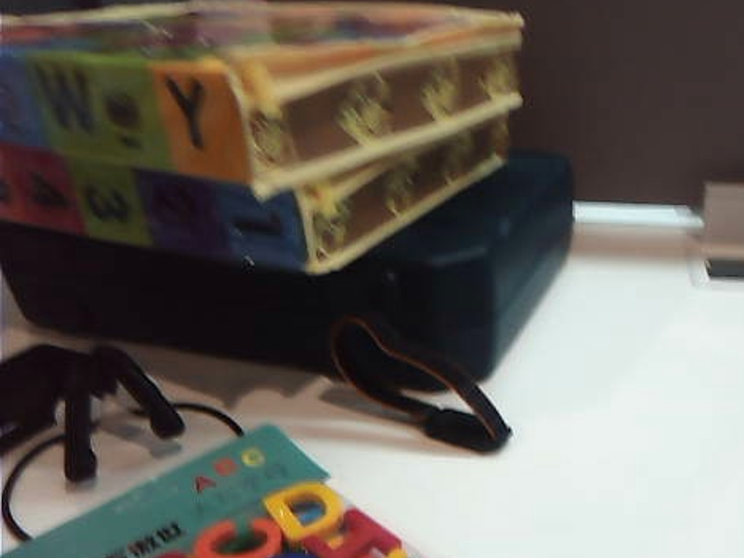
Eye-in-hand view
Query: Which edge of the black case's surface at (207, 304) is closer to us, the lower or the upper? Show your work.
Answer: Normal (right, down, forward): x=-0.46, y=0.44, z=-0.77
Result: upper
